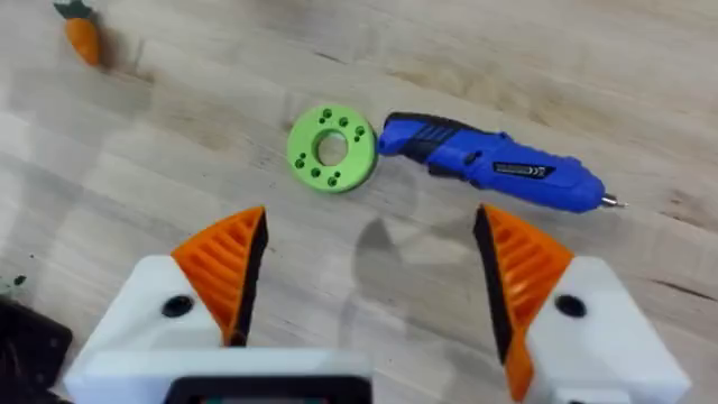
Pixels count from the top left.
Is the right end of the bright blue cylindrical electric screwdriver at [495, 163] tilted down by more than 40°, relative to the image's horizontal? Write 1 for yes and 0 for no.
0

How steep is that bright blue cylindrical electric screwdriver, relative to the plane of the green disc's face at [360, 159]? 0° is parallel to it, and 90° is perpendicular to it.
3°.

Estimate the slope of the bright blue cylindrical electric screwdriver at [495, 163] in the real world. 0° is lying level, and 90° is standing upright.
3°.

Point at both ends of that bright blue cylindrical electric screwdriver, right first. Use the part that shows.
[625, 206] and [383, 125]

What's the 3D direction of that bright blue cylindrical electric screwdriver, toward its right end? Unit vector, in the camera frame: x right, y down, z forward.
(0.91, 0.35, -0.23)

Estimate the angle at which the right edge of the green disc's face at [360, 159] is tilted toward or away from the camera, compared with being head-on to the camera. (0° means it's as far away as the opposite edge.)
9° toward.

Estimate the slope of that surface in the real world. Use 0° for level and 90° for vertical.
0°.

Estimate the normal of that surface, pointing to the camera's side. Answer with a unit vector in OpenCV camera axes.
(-0.16, -0.06, -0.98)

